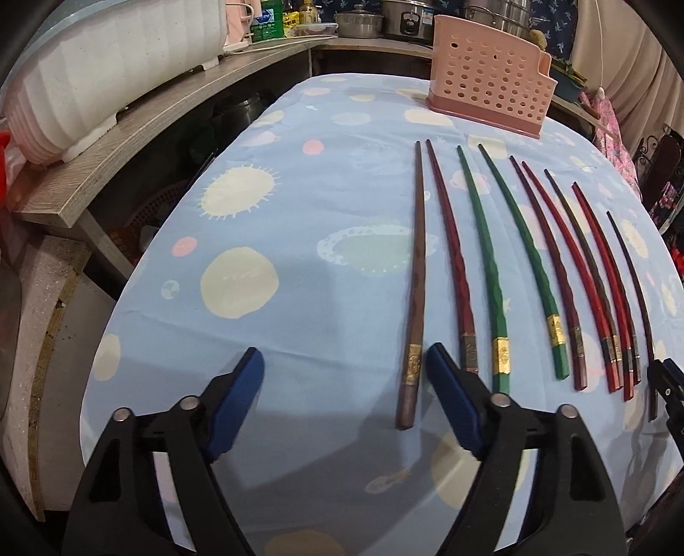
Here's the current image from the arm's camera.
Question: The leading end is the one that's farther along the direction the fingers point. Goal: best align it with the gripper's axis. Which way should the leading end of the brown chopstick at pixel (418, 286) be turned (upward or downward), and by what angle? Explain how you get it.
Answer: Ends: upper (417, 141); lower (403, 430)
Axis, lower to upper (right, down, forward): [0.20, -0.82, 0.54]
Fingers: [-0.01, -0.27, 0.96]
Result: Turn it down by 42°.

